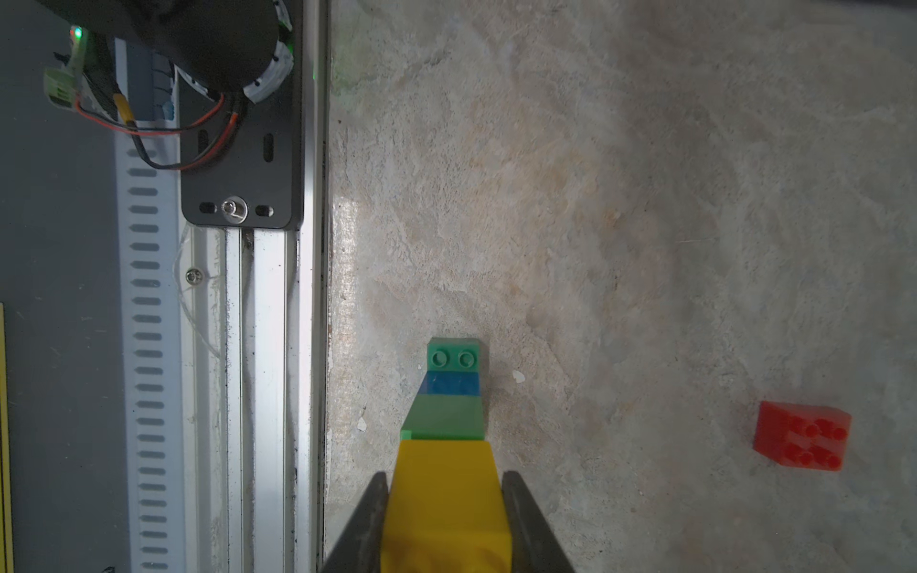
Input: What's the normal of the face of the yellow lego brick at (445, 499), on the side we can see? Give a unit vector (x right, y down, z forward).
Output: x=-0.02, y=-0.99, z=-0.13
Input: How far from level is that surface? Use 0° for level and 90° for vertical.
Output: 86°
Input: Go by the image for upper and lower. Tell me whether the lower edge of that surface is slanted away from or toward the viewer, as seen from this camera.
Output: Toward
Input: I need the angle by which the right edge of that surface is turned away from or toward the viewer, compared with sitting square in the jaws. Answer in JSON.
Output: {"direction": "toward", "degrees": 2}
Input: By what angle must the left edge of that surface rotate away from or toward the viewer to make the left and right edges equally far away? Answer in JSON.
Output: {"turn": "toward", "degrees": 2}
